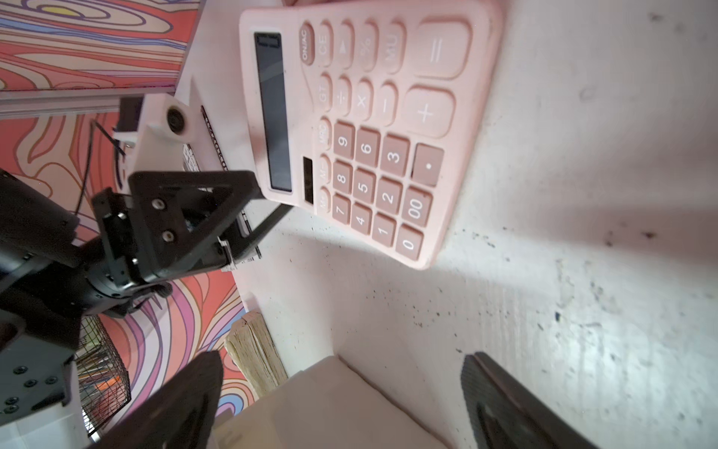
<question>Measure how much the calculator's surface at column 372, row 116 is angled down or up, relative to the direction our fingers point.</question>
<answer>2 degrees down</answer>
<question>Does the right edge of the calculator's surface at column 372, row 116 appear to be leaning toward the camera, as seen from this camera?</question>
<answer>yes</answer>
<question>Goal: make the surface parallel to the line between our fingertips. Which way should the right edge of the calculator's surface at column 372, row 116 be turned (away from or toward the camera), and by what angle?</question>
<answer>turn it 35 degrees away from the camera</answer>
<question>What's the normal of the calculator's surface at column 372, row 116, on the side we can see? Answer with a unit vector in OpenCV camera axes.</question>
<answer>x=-0.55, y=0.38, z=-0.74</answer>
